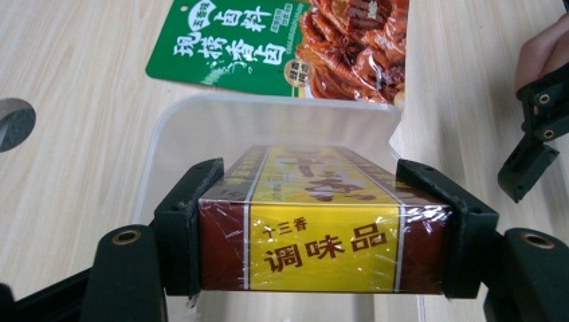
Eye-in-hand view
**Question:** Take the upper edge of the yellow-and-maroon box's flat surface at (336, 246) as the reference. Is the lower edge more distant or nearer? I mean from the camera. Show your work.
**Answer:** Normal (right, down, forward): [0.01, 0.20, -0.98]
Result: more distant

